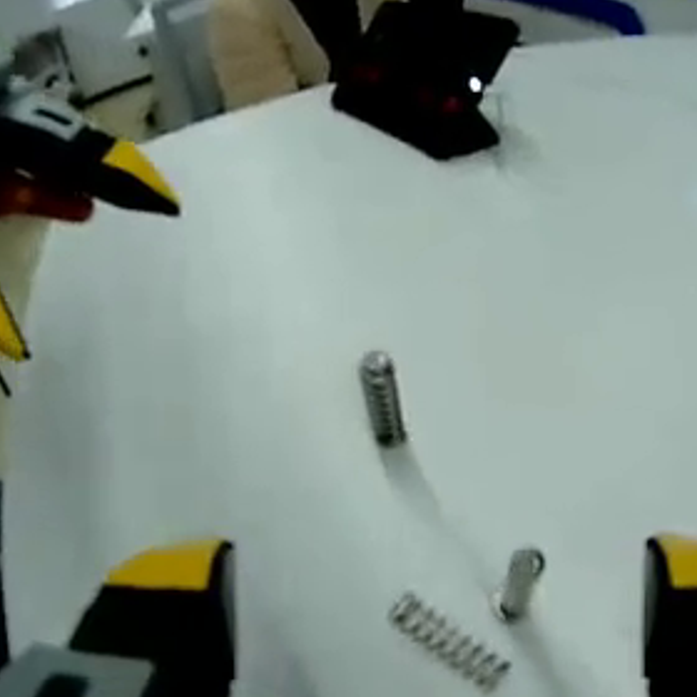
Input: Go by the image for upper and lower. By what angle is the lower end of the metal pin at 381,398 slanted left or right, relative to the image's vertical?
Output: 12 degrees right.
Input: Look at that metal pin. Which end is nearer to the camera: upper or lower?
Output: Upper.
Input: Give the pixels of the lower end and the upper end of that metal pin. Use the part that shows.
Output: 391,444 and 372,351
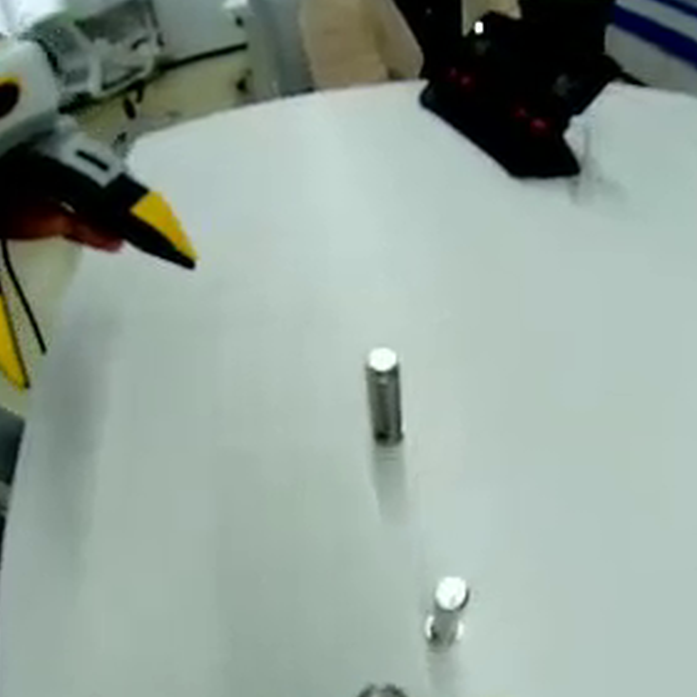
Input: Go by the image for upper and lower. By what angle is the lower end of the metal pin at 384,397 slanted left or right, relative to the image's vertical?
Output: 5 degrees right.
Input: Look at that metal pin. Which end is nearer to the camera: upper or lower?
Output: Upper.
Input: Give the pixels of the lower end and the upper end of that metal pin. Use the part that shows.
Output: 388,444 and 380,349
